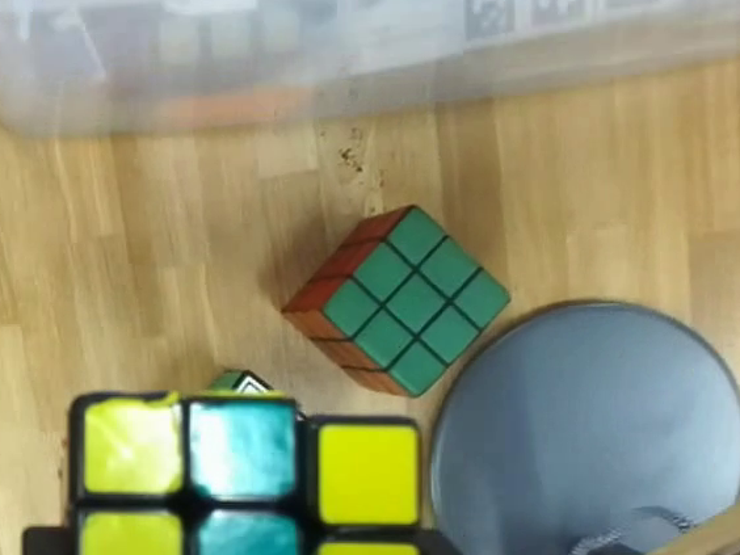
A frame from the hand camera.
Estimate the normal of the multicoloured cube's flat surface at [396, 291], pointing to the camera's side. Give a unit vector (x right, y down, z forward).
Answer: x=0.37, y=-0.03, z=-0.93
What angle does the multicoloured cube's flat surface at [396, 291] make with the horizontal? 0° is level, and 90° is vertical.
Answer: 2°
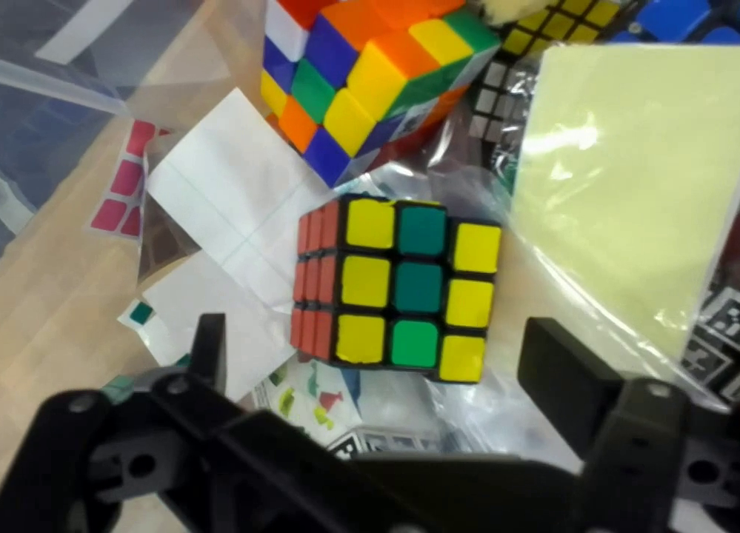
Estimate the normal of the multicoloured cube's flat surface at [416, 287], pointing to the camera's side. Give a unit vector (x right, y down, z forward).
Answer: x=0.33, y=0.03, z=-0.94
